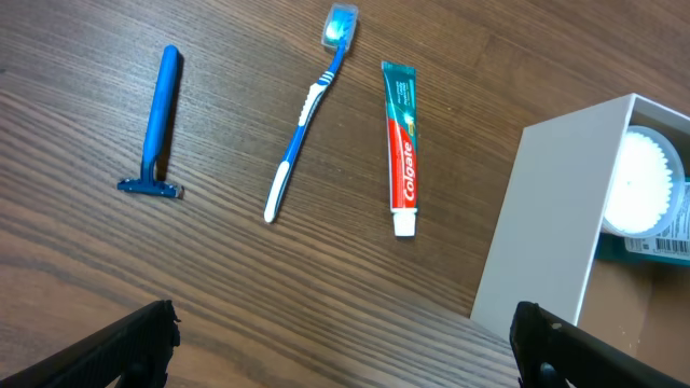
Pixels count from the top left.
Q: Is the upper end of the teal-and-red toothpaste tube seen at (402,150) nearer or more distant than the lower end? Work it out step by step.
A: Ends: upper (399,60); lower (406,236)
Axis, lower to upper (right, down, forward): (-0.02, -1.00, 0.08)
Result: More distant.
